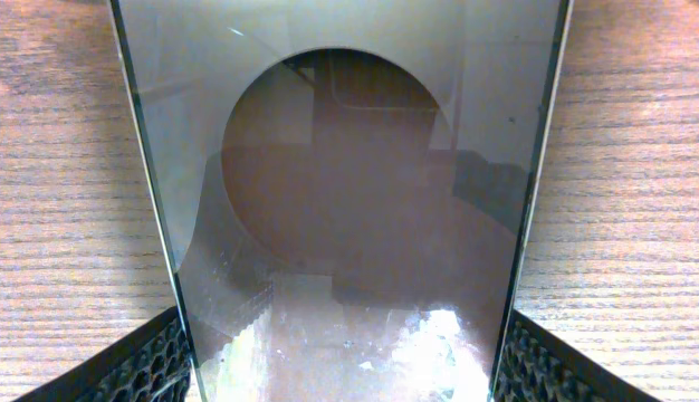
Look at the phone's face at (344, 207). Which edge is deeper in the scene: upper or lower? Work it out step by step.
Normal (right, down, forward): [-0.01, 0.35, -0.94]
Result: The lower edge
